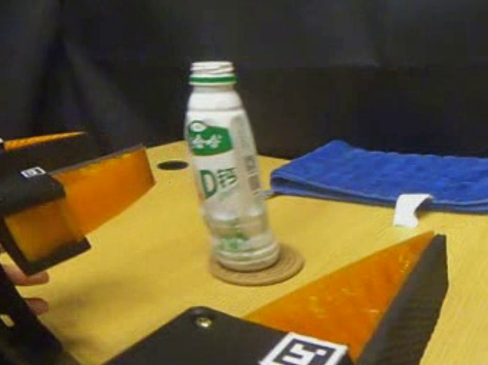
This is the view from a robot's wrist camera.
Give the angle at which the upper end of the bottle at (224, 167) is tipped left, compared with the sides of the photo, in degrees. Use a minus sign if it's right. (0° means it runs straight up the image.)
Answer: 12
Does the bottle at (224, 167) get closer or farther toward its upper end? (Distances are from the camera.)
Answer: closer
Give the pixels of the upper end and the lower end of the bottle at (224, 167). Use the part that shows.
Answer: (210, 61) and (253, 270)
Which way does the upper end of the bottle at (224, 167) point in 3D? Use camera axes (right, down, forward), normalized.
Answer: [-0.14, -0.94, -0.32]
